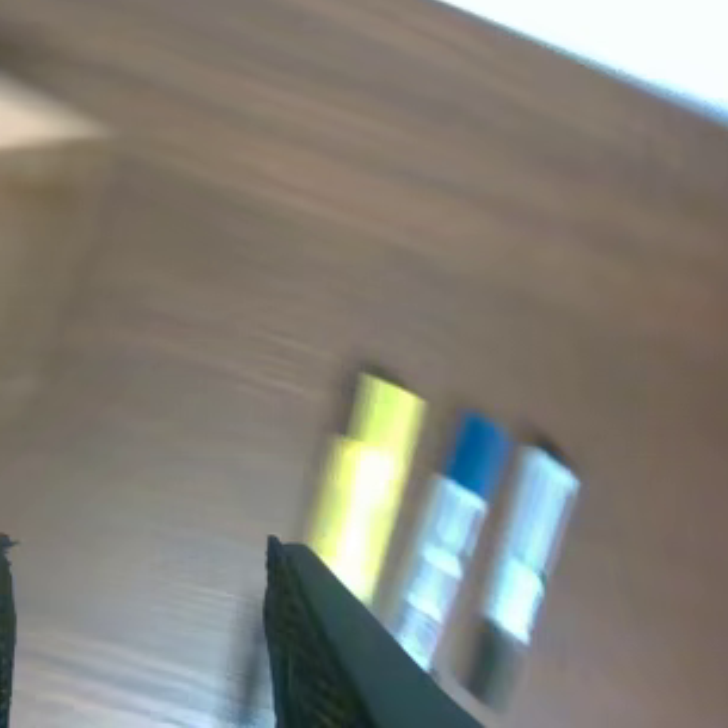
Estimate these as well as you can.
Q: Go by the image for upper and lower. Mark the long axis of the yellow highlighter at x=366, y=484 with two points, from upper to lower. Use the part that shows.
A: x=399, y=381 and x=332, y=591
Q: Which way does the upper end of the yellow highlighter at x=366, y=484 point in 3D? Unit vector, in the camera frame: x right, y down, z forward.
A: (0.30, -0.93, 0.19)
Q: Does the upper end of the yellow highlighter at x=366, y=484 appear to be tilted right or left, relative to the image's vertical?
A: Right
